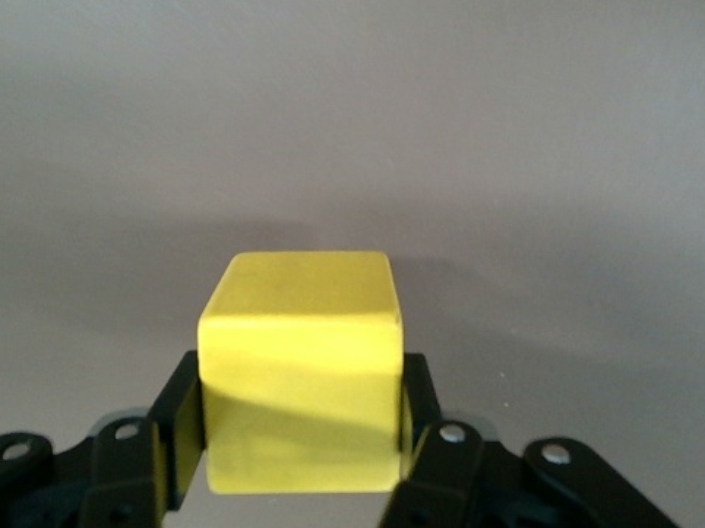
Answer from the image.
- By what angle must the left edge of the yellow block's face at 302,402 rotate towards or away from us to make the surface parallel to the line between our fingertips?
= 0°
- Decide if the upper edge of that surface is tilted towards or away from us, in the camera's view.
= Towards
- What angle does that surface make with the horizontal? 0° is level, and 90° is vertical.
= 3°
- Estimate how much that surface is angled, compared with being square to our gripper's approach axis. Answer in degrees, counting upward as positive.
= -1
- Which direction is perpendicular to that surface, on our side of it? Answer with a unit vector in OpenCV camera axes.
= (0.01, 0.27, -0.96)
